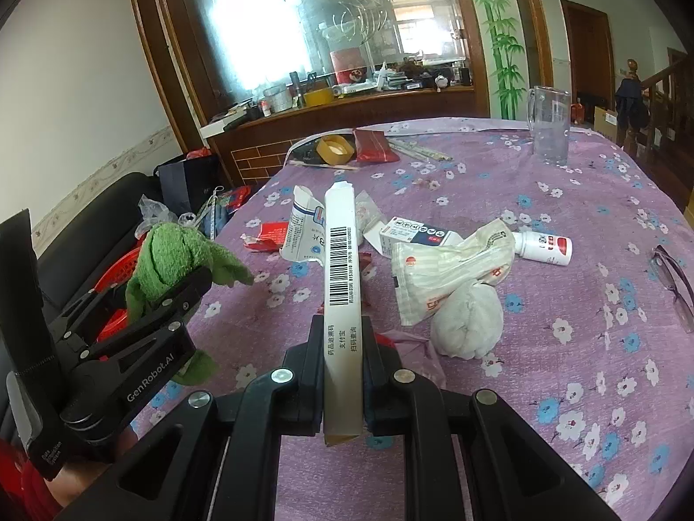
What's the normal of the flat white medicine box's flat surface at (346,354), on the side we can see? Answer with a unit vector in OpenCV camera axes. (-0.07, -0.53, -0.85)
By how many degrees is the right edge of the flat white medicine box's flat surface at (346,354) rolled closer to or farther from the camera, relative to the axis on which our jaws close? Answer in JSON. {"direction": "closer", "degrees": 6}
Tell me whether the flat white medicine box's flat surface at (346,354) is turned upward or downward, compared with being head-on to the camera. Up
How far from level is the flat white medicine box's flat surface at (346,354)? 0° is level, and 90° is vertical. 18 degrees
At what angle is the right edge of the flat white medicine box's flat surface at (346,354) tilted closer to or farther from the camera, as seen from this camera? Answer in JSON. {"direction": "closer", "degrees": 4}
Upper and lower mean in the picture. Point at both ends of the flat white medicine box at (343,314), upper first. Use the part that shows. (340,181) and (344,445)
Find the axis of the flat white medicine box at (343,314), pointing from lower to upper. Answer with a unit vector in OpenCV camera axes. (-0.02, -0.85, 0.53)
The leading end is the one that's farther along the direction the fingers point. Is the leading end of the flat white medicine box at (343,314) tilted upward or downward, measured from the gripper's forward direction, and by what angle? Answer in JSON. {"direction": "up", "degrees": 41}
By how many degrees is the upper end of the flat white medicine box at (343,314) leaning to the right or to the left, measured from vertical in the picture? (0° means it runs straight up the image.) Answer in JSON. {"direction": "left", "degrees": 1}
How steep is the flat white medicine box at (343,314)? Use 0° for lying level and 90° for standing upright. 16 degrees
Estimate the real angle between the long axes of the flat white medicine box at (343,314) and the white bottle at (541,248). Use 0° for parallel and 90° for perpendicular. 61 degrees
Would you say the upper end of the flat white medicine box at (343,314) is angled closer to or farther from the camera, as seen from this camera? Farther
